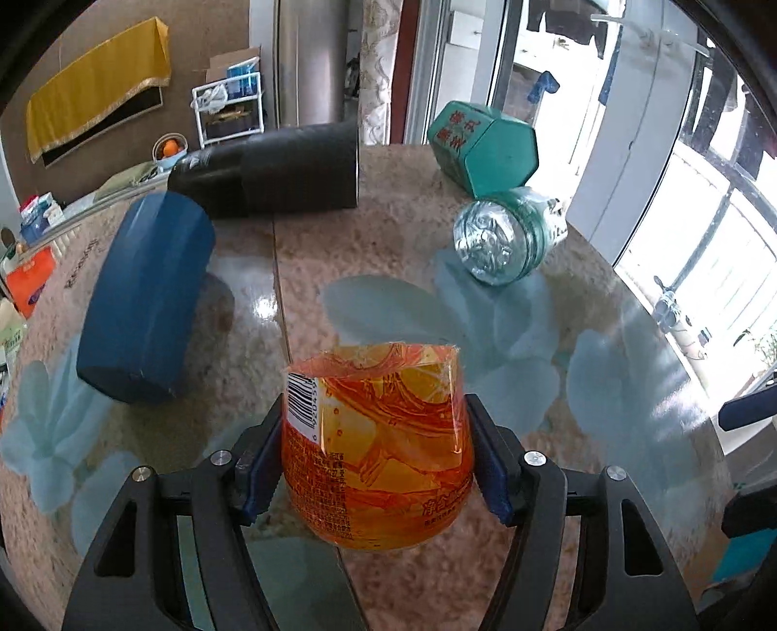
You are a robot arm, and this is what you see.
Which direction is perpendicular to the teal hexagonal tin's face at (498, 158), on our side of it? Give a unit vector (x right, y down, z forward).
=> x=0.33, y=0.73, z=-0.60
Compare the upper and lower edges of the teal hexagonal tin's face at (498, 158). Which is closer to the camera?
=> The upper edge.
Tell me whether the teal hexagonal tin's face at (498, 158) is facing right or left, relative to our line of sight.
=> Right.
